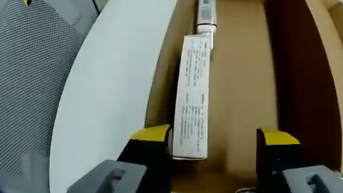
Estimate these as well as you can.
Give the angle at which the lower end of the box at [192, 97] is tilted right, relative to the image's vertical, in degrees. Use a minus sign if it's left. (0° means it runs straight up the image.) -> -4
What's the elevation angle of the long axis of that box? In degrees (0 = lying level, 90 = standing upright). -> 0°
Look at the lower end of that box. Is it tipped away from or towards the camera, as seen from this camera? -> Towards
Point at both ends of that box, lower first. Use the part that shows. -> [189, 159] and [197, 35]
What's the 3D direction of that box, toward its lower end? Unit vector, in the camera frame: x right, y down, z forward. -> x=-0.12, y=0.95, z=-0.29
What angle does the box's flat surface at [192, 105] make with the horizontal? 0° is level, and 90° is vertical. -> 1°
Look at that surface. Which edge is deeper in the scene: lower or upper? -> Upper
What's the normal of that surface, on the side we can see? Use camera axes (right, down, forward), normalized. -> x=-0.16, y=-0.30, z=-0.94
